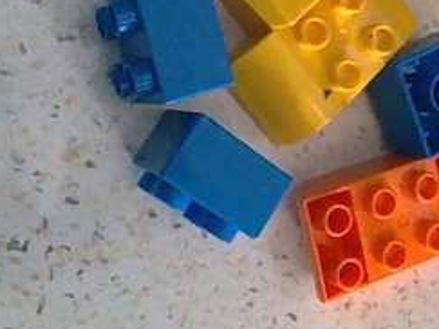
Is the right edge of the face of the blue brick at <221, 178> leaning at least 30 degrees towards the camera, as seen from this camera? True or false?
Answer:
False.
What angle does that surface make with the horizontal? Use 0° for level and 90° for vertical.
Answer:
1 degree.
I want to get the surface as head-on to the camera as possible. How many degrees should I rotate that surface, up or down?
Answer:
Turn it up by 6 degrees.
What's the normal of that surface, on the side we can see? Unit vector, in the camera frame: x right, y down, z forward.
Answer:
(0.34, 0.08, -0.94)
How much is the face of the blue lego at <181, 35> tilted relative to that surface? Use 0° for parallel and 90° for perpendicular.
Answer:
0 degrees.
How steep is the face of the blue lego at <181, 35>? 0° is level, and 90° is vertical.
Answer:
1 degree.
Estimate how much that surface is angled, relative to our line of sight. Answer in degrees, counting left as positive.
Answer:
-16
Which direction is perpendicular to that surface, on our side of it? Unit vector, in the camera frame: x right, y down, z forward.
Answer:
(0.33, 0.08, -0.94)
